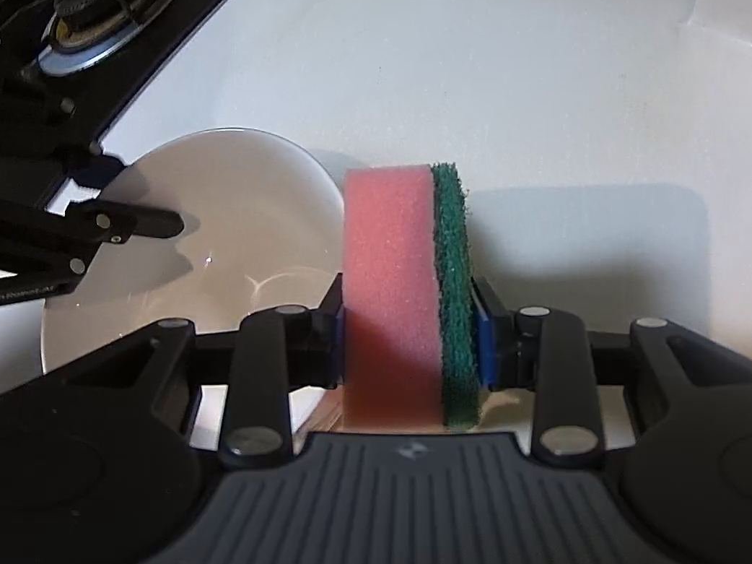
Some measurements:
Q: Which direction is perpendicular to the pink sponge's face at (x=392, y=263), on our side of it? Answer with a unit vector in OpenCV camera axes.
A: [-0.12, -0.24, -0.96]
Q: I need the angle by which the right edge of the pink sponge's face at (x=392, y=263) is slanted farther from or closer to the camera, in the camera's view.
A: Closer to the camera by 5°
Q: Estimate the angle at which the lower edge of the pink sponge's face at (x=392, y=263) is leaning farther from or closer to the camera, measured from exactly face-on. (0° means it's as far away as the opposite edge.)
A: Closer to the camera by 16°
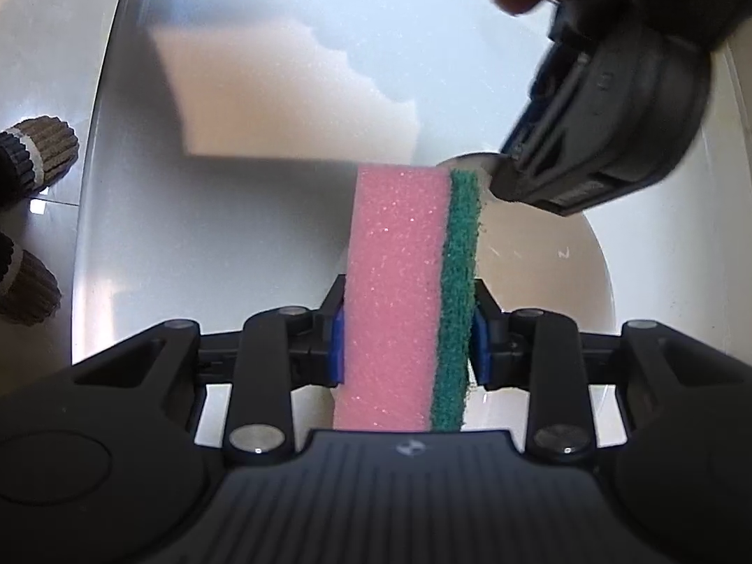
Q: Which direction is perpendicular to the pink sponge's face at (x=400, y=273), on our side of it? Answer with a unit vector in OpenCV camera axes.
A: [-0.12, -0.07, -0.99]
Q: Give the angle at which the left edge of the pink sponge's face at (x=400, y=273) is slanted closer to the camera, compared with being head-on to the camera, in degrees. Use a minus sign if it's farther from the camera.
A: -4
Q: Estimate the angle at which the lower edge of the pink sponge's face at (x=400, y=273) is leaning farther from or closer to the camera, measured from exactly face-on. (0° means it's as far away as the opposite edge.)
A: Closer to the camera by 5°
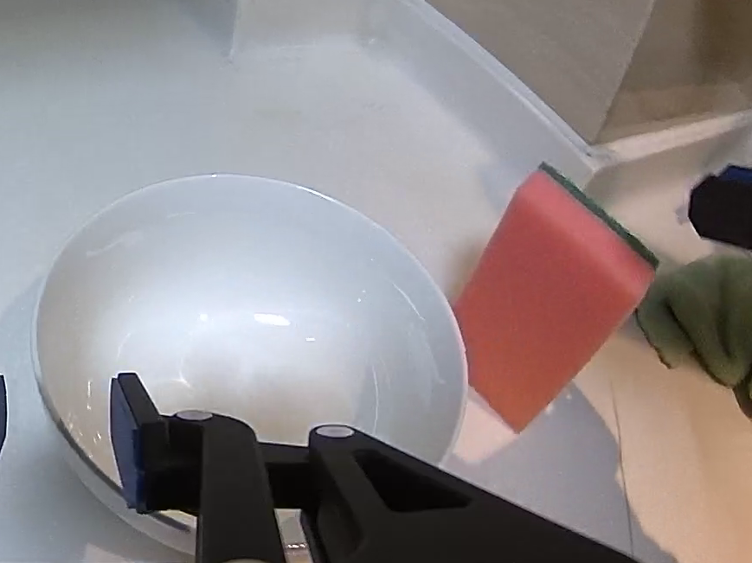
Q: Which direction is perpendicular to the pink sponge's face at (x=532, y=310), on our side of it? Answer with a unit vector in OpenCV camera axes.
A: [-0.58, 0.45, -0.68]
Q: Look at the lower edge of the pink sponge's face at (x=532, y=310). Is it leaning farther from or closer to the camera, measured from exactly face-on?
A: Farther from the camera
